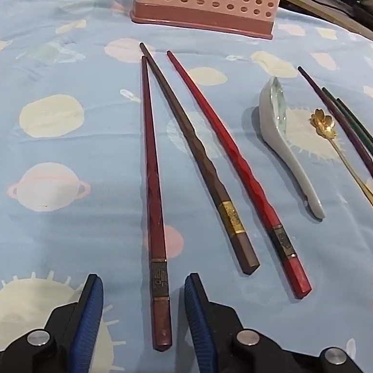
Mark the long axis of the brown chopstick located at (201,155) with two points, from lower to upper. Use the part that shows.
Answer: (252,273) and (140,43)
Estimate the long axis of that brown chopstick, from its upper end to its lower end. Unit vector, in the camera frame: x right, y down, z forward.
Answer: x=0.31, y=0.77, z=-0.56
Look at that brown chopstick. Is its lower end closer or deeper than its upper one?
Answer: Closer.
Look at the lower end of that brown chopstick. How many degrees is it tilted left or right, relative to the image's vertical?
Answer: 26° right.
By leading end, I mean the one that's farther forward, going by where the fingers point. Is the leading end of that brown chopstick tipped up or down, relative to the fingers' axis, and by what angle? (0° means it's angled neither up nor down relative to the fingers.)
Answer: 40° up.
